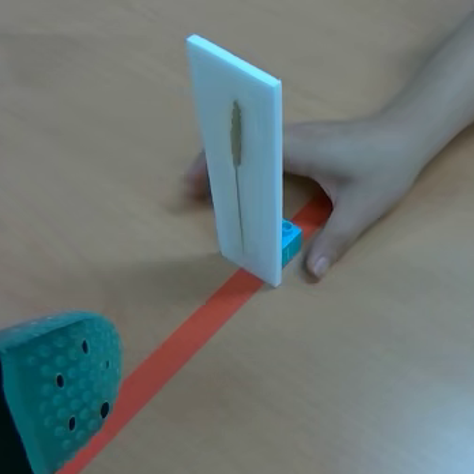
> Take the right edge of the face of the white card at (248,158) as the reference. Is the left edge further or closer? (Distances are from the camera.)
further
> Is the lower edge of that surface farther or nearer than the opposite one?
farther
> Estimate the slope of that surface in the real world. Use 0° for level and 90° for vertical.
87 degrees
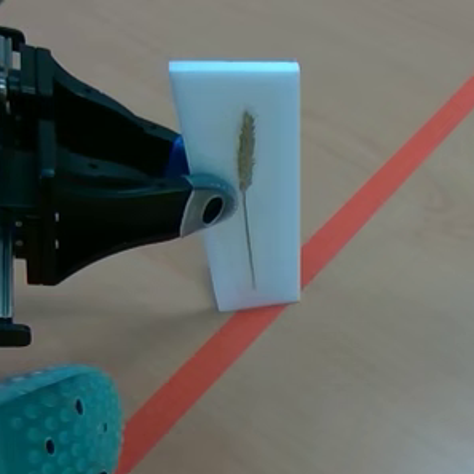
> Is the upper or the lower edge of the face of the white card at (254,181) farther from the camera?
the lower edge
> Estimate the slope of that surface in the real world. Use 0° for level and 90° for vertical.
89 degrees
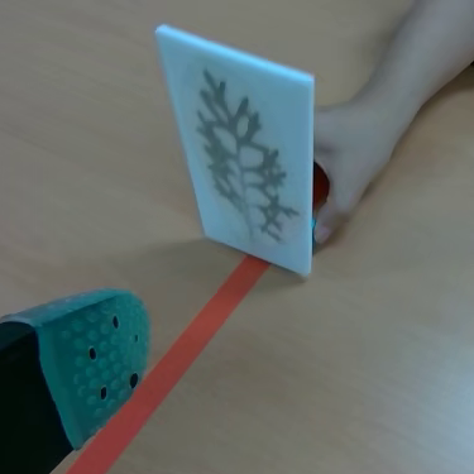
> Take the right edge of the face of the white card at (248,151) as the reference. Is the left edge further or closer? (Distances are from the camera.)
further
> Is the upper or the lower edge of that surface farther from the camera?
the lower edge
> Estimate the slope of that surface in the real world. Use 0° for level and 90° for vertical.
81 degrees
